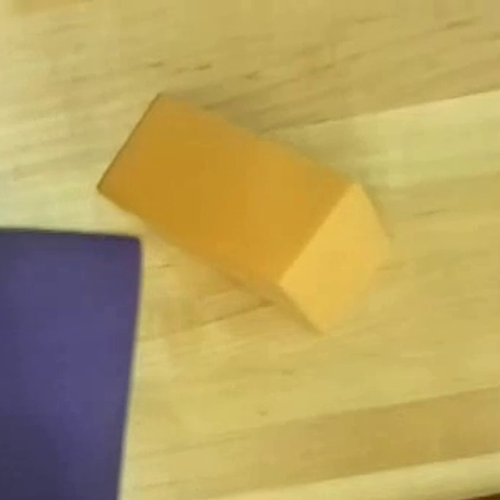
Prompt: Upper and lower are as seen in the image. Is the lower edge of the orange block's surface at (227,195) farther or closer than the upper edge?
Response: Closer

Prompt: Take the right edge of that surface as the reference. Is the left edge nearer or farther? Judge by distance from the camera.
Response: Farther

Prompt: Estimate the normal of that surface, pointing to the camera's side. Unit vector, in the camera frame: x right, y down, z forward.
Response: x=-0.26, y=-0.28, z=-0.93

